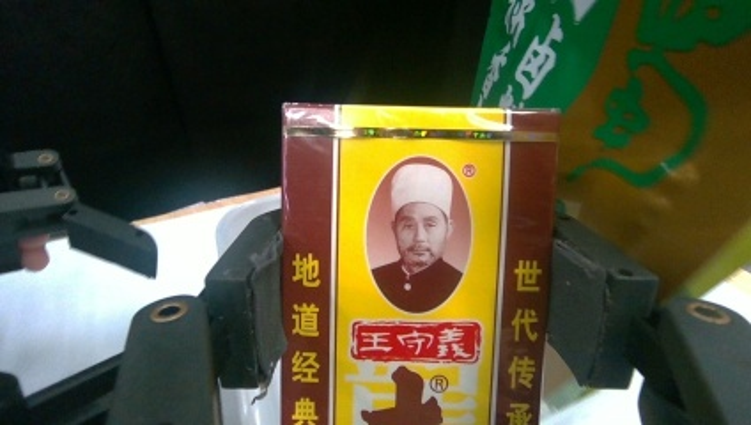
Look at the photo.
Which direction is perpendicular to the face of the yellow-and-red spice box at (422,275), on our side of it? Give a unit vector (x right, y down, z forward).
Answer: (0.01, 0.08, -1.00)
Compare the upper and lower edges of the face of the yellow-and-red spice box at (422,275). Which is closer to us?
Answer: Upper
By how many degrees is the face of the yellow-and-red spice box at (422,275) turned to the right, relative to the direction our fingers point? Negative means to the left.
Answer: 0
